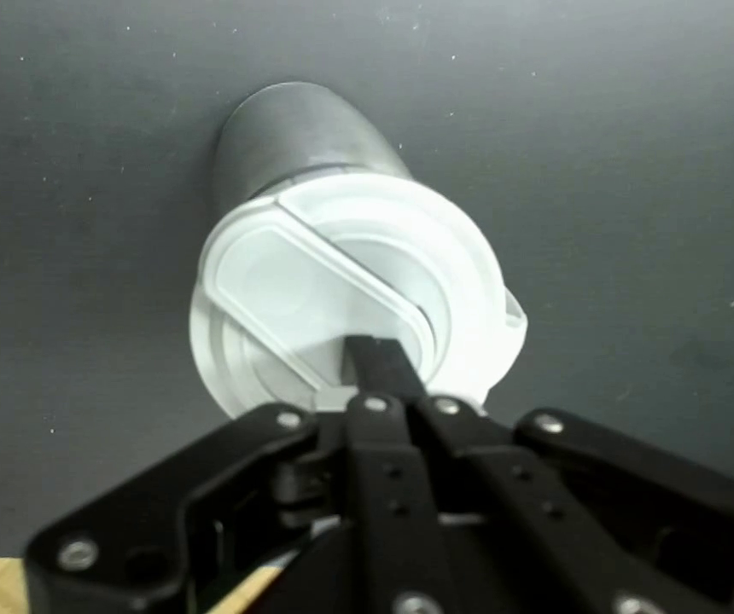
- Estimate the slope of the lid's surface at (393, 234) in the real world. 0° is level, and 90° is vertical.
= 8°
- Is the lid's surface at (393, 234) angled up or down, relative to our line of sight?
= down
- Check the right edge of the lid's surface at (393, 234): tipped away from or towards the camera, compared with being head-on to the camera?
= away
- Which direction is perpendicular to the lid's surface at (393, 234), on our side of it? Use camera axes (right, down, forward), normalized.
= [0.21, 0.28, -0.94]
